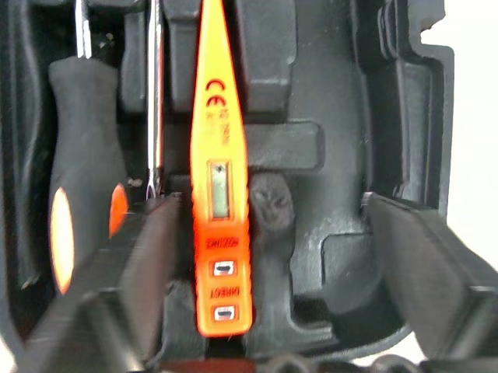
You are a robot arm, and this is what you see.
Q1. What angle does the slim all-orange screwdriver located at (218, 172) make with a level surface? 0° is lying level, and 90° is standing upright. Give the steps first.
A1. Ends: lower (224, 336); upper (213, 0)
Axis, upper to lower (right, down, forward): x=0.03, y=1.00, z=-0.01
Up: x=0.24, y=0.03, z=-0.97
Result: 3°

